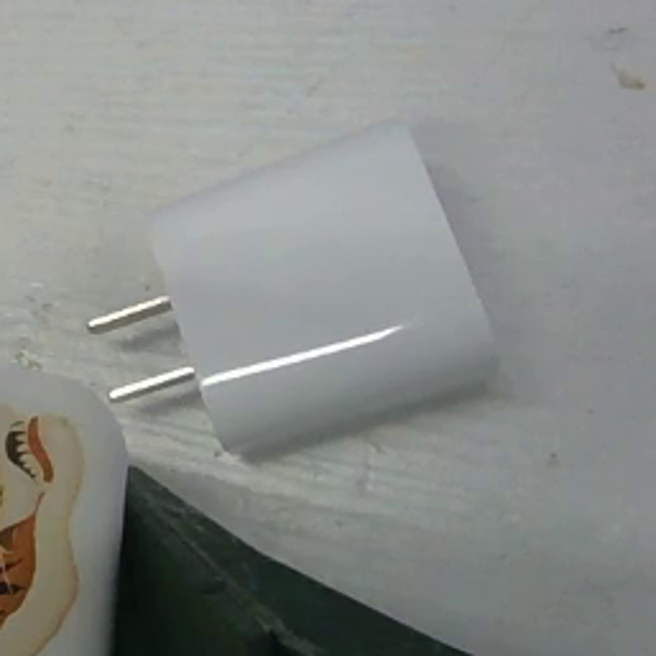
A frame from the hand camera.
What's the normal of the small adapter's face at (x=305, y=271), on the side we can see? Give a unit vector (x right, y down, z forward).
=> (-0.02, -0.19, -0.98)
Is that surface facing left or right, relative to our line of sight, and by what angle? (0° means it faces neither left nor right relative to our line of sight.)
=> Left by 2 degrees.
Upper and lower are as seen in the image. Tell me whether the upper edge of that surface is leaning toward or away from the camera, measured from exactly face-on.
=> Away.
